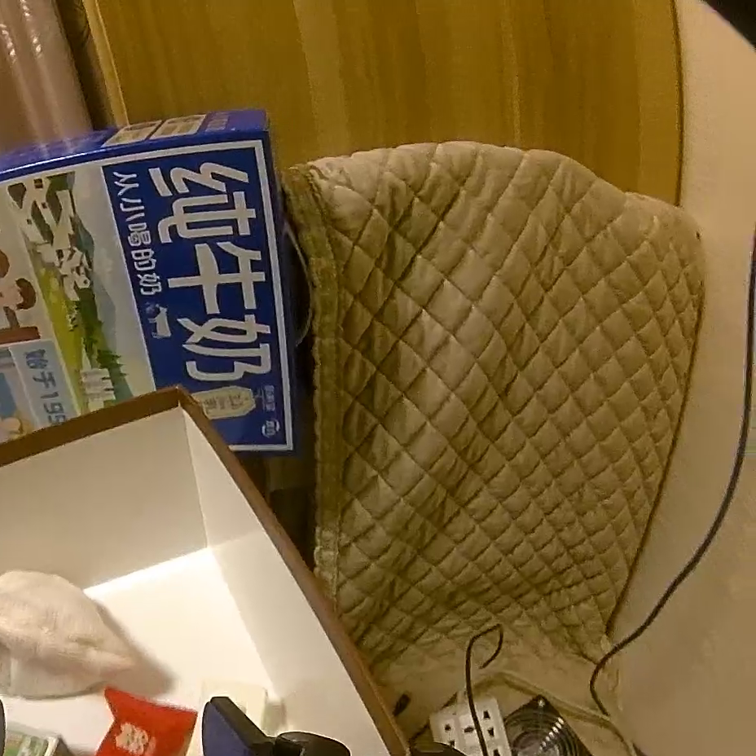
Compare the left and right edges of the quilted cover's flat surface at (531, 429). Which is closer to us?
Left.
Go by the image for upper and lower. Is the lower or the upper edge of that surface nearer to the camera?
Upper.
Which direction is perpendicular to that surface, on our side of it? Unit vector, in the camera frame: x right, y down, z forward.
(0.31, 0.38, -0.87)
